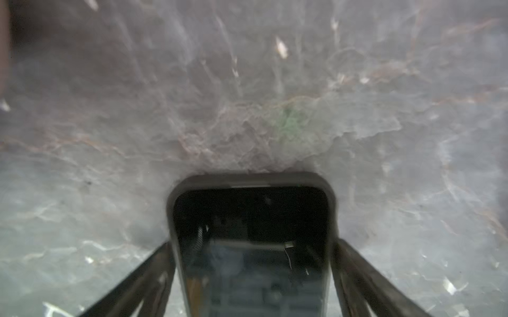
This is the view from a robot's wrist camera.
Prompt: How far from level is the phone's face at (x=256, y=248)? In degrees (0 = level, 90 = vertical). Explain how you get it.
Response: Normal (right, down, forward): x=0.01, y=0.30, z=-0.95
Up: x=0.02, y=0.33, z=-0.94
Result: 2 deg

